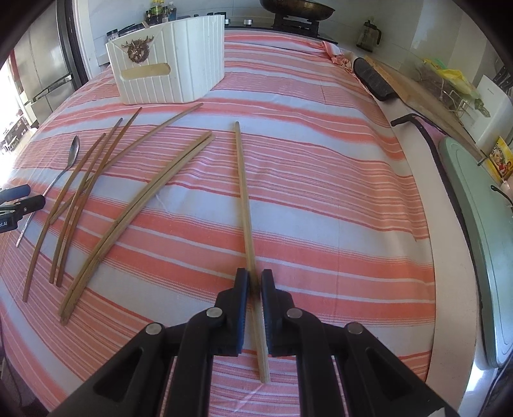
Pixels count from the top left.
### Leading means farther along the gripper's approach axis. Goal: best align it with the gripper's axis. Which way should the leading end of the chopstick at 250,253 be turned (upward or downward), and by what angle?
turn it downward by 48 deg

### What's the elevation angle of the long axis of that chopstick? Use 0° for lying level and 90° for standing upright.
0 deg

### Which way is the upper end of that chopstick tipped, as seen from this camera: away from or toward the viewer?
away from the viewer

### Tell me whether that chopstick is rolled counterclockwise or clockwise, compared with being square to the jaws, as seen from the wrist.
counterclockwise

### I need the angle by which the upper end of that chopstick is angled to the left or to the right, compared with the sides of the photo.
to the left by 6 deg

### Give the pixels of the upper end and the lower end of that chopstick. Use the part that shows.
236,121 and 266,382

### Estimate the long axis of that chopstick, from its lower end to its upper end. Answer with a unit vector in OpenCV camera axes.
x=-0.12, y=-0.85, z=0.51

